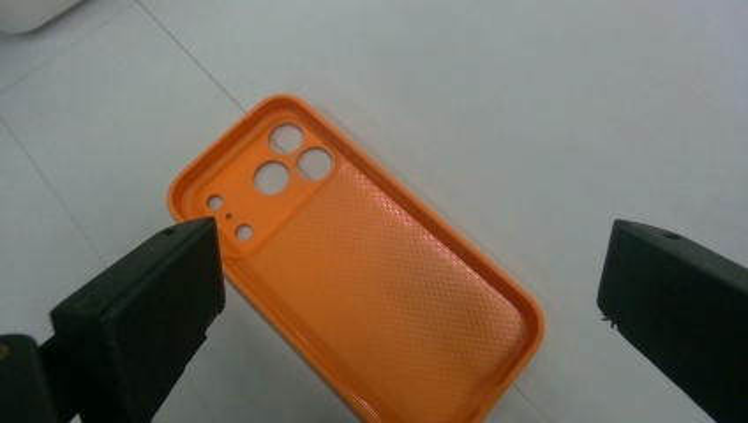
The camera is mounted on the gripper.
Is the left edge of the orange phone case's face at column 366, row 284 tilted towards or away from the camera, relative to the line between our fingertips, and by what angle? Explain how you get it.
Normal (right, down, forward): [-0.04, -0.29, -0.96]
Line between the fingertips: [1.00, 0.01, 0.01]
Result: 3° away
